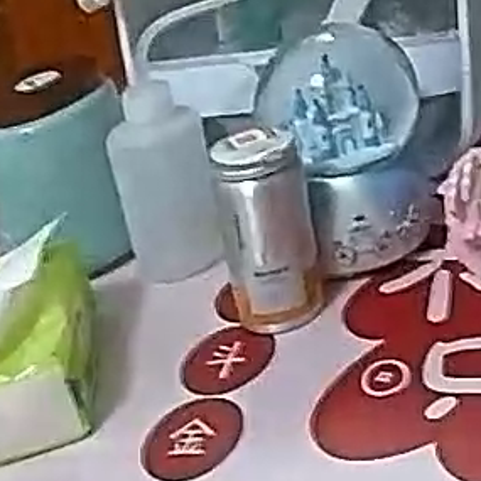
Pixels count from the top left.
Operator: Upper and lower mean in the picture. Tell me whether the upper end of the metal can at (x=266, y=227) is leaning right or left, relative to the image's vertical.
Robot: left
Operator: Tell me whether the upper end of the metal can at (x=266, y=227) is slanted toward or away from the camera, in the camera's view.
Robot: toward
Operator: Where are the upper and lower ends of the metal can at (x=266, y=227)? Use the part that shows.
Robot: (x=249, y=126) and (x=285, y=328)
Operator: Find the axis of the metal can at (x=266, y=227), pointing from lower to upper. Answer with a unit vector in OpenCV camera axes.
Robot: [-0.21, -0.89, -0.40]
